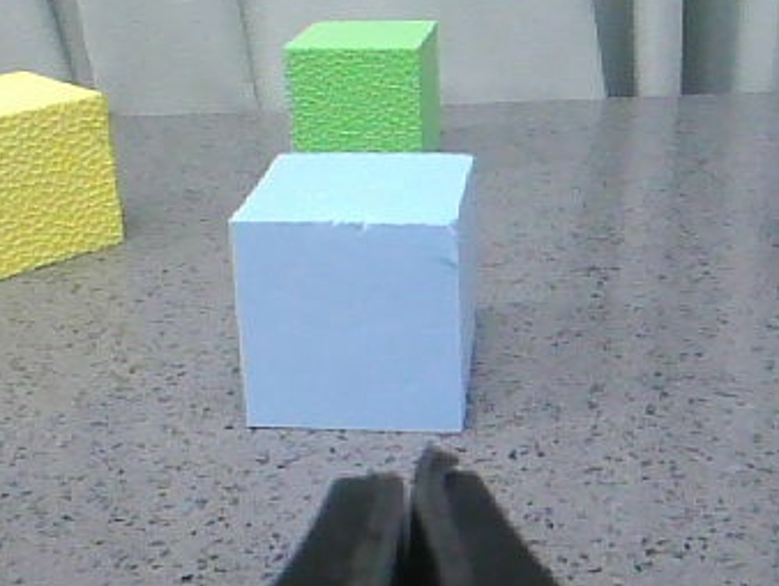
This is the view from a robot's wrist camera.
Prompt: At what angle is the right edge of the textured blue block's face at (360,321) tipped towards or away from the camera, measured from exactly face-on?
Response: 9° towards

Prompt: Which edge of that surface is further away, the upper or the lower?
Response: lower

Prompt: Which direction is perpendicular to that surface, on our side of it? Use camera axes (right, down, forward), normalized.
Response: x=-0.13, y=0.40, z=-0.91

